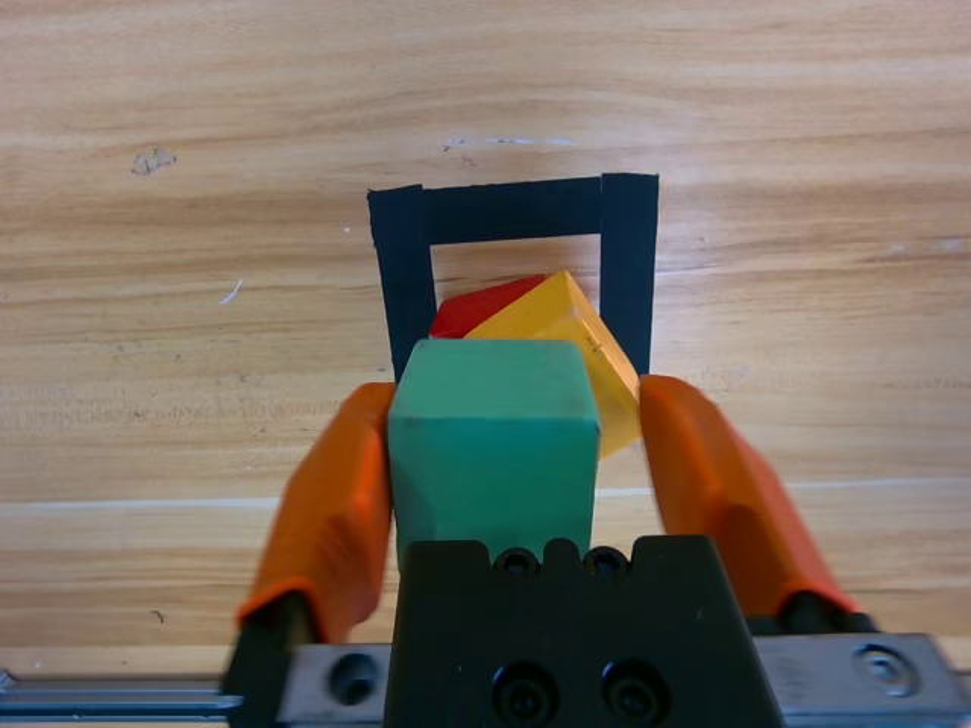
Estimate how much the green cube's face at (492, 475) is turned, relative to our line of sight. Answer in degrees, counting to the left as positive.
2

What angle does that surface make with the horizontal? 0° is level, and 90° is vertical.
0 degrees.

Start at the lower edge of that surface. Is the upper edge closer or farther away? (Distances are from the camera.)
Closer.

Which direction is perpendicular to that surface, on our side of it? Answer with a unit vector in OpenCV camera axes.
(-0.04, 0.39, -0.92)

